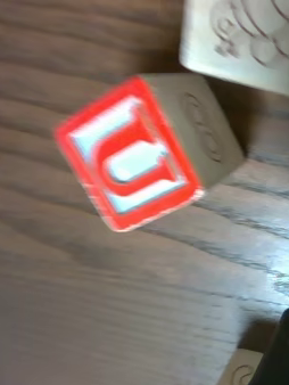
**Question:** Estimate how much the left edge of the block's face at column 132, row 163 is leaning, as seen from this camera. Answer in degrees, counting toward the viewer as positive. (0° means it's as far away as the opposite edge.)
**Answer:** -37

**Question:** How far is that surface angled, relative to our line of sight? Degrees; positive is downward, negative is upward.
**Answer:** 17

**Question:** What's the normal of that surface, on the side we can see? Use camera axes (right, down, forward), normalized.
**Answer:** x=-0.56, y=0.30, z=-0.77

